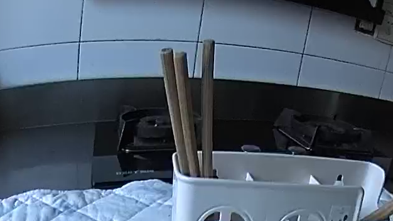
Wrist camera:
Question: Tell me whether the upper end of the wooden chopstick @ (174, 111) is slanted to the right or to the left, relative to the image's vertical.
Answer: left

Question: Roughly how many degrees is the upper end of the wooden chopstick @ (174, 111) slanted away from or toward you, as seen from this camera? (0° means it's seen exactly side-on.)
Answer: 35° toward

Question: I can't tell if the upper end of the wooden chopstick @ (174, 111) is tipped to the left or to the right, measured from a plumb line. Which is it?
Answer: left

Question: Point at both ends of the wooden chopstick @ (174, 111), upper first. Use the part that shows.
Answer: (166, 48) and (184, 175)

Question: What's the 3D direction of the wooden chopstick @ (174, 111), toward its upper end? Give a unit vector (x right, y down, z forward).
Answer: [-0.10, -0.82, -0.57]

